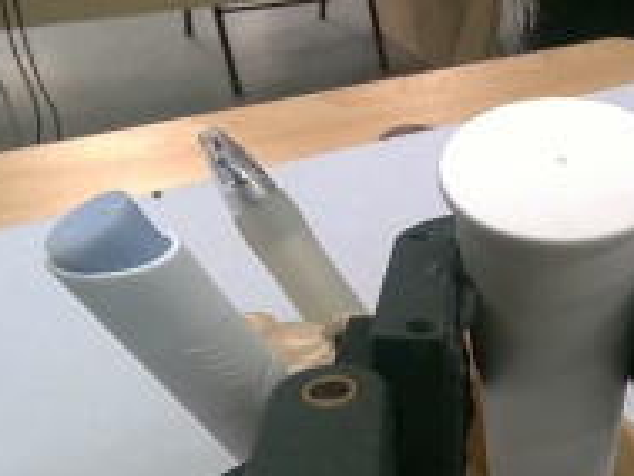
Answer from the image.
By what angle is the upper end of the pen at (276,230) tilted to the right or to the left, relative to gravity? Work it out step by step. Ends: upper (205,129); lower (342,325)
Axis, lower to upper (right, down, forward): (-0.54, -0.82, -0.17)
Up: (-0.03, -0.80, -0.59)
Result: left by 32 degrees
